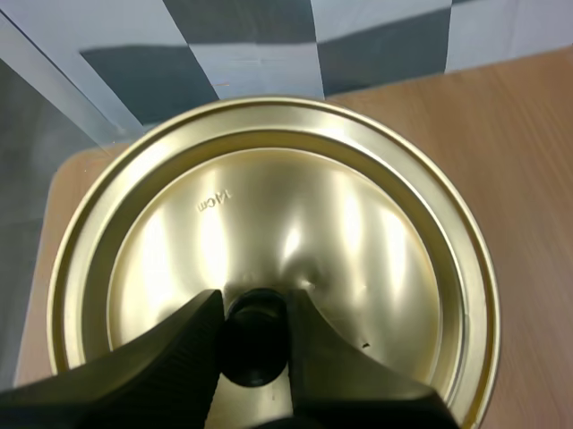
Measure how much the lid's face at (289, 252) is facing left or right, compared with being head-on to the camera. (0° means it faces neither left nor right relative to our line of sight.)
4° left
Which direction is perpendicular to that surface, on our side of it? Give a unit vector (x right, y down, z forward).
[-0.08, -0.09, -0.99]
